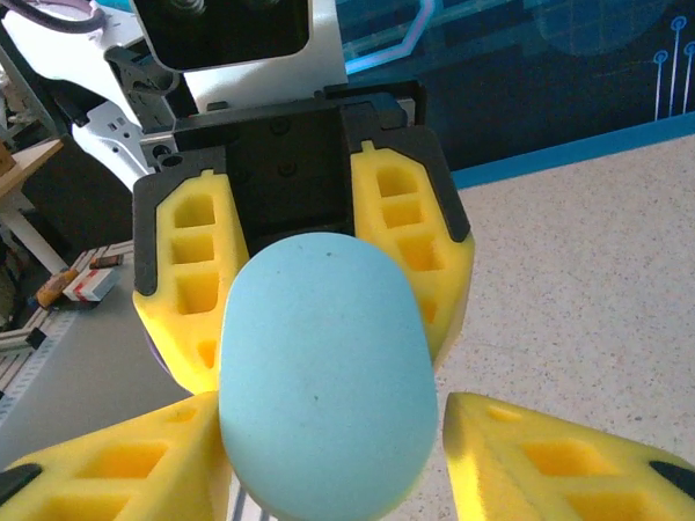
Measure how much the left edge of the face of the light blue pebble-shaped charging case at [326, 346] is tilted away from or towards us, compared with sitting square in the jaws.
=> Towards by 1 degree.
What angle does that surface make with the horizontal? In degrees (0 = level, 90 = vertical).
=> 26 degrees.
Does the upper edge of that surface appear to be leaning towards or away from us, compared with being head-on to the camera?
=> Away.
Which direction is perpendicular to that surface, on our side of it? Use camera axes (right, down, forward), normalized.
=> [0.03, -0.56, -0.83]
